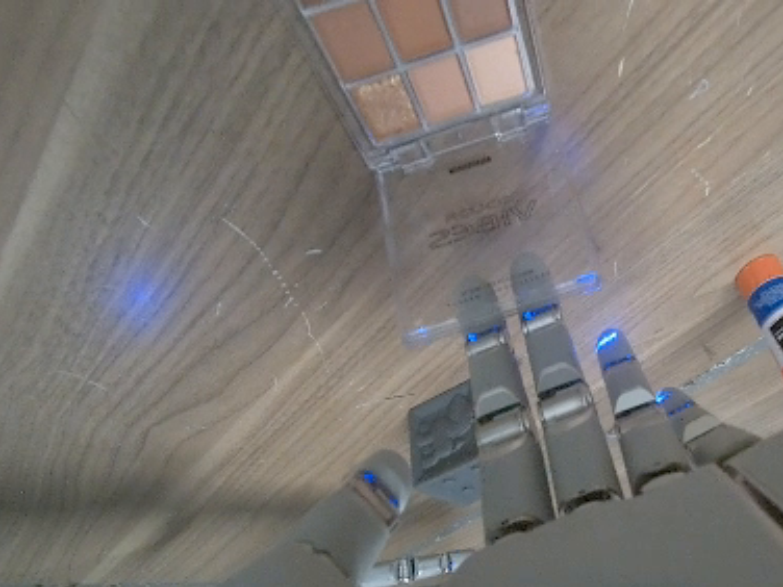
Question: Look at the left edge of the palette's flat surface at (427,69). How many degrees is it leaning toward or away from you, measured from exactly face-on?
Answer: toward by 2 degrees

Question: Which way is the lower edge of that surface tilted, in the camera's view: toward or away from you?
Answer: away

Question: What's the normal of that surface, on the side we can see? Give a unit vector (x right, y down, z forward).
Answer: [0.01, 0.72, -0.70]

